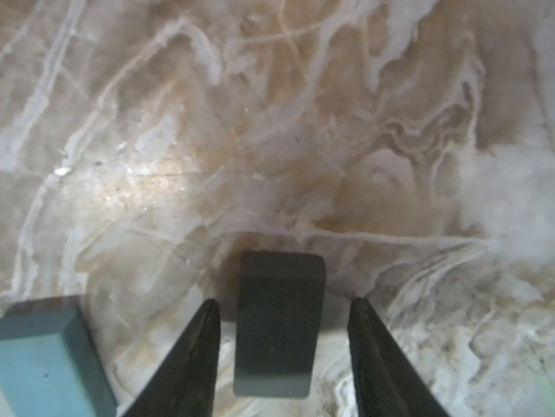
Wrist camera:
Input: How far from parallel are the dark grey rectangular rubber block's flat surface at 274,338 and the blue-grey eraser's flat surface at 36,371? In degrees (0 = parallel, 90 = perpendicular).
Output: 1°.
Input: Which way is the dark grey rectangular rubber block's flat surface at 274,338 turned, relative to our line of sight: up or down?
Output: Down.
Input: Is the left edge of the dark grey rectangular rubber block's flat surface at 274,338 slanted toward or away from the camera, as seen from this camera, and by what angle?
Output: Toward by 1°.
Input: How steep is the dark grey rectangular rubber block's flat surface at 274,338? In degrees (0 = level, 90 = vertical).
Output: 1°.
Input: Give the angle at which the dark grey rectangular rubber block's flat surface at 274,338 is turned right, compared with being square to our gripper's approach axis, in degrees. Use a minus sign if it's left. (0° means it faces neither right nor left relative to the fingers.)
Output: 3
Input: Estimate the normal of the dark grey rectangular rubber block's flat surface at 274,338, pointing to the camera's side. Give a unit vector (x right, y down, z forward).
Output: [0.02, 0.48, -0.87]
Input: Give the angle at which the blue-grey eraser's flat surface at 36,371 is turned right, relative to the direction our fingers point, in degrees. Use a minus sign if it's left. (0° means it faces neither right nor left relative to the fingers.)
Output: 4
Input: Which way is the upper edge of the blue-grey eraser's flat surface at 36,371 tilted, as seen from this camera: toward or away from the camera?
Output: Toward.
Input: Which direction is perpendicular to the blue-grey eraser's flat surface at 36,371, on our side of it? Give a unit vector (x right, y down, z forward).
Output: [0.04, 0.49, -0.87]
